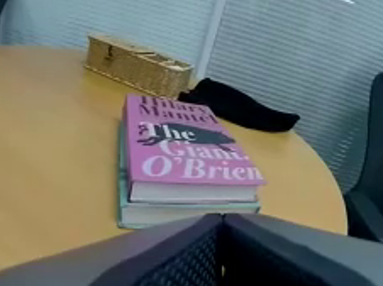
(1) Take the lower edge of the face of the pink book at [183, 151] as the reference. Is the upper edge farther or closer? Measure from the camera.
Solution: Farther.
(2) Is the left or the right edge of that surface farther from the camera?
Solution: The right edge.
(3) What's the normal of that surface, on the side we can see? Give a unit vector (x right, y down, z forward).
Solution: [0.26, -0.85, -0.46]
